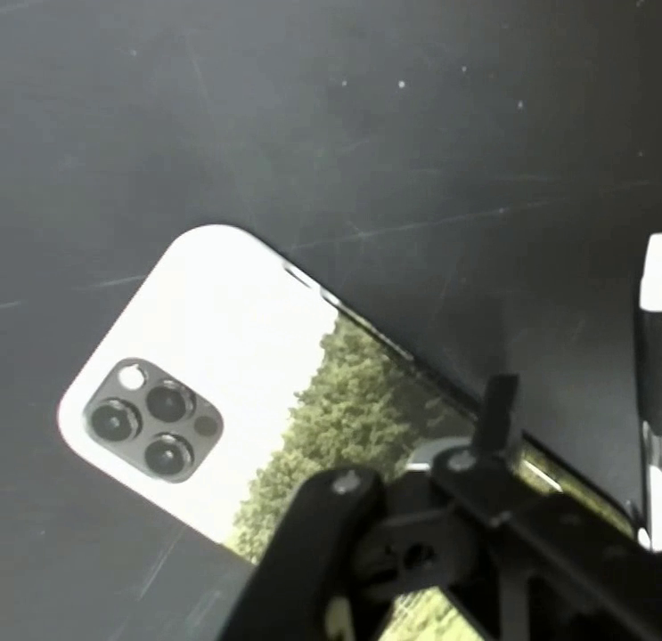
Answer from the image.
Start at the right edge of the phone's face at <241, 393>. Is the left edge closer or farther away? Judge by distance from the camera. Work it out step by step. Normal (right, down, forward): x=-0.30, y=0.21, z=-0.93
Result: Farther away
